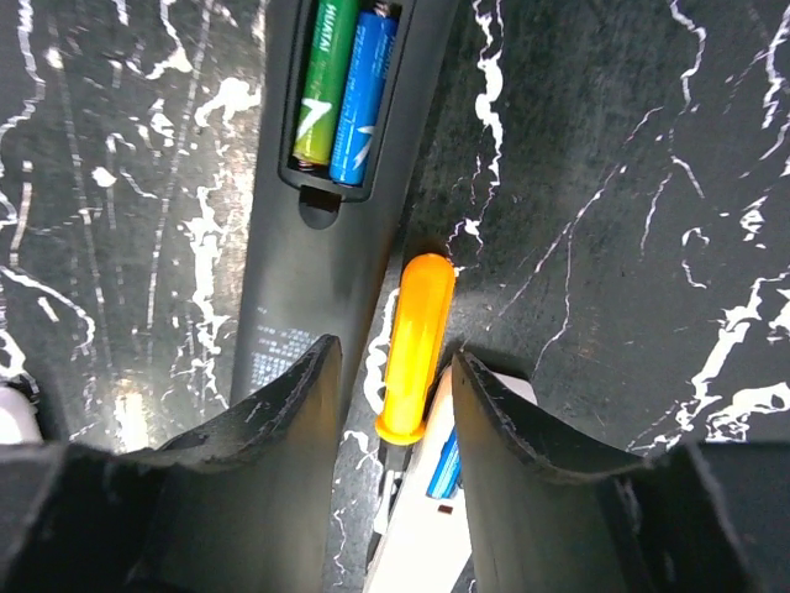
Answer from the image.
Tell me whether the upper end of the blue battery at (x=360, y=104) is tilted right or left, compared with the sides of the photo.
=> right
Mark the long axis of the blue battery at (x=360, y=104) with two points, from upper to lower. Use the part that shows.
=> (x=377, y=14) and (x=345, y=184)
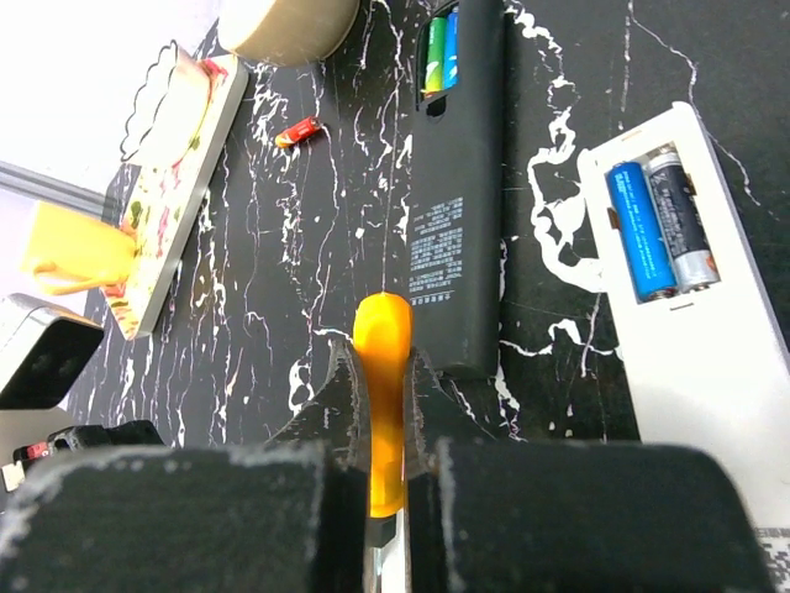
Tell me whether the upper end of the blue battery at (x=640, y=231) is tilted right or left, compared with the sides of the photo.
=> left
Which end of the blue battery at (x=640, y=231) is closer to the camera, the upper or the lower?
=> lower
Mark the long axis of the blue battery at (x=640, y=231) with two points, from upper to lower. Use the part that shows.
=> (x=621, y=163) and (x=658, y=298)
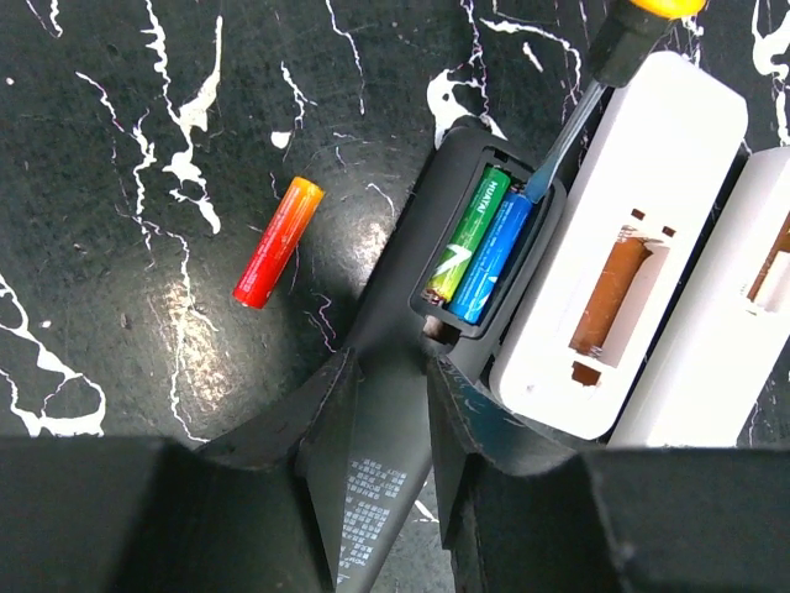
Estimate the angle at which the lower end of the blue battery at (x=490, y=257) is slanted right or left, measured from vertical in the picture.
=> left by 27 deg
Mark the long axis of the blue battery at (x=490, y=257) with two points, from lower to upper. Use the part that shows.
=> (x=459, y=318) and (x=522, y=195)
